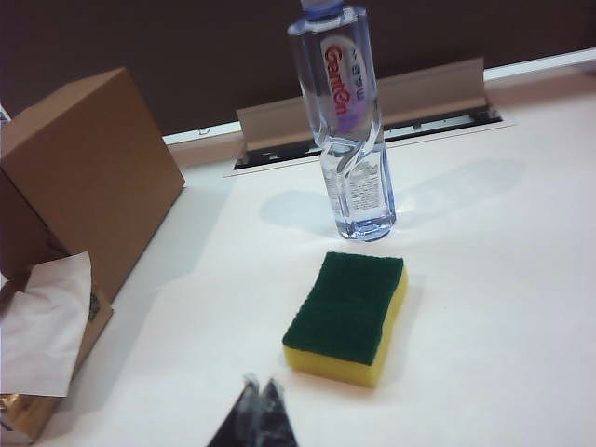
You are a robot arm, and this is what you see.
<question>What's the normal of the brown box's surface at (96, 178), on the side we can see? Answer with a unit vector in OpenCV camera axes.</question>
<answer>x=0.95, y=-0.15, z=-0.26</answer>
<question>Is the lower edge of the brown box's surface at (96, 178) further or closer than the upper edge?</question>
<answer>Closer</answer>
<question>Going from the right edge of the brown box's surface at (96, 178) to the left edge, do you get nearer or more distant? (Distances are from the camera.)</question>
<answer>Nearer</answer>
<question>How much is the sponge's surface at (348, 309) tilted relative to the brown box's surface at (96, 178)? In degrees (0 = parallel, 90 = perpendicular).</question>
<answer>88 degrees</answer>
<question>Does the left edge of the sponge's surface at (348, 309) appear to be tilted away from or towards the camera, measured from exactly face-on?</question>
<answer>Away from the camera</answer>
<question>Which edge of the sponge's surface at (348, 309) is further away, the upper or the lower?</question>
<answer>The upper edge</answer>
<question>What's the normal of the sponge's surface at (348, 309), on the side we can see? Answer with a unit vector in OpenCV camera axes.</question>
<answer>x=-0.24, y=-0.78, z=-0.58</answer>
